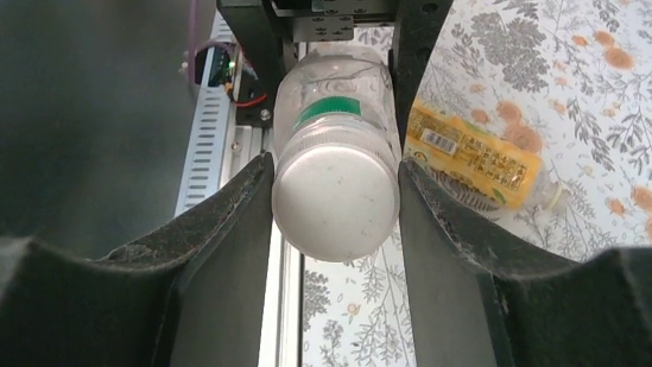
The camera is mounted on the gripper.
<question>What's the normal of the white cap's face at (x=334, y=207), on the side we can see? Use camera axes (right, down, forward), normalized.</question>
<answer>(-0.02, 0.43, -0.90)</answer>
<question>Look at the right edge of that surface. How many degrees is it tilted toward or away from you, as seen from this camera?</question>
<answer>0°</answer>
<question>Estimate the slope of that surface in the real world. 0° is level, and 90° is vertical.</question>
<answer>54°</answer>
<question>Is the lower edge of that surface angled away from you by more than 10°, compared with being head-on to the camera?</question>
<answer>Yes</answer>
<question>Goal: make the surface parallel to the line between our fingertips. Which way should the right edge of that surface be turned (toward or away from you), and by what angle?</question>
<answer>Turn it toward me by 1°</answer>
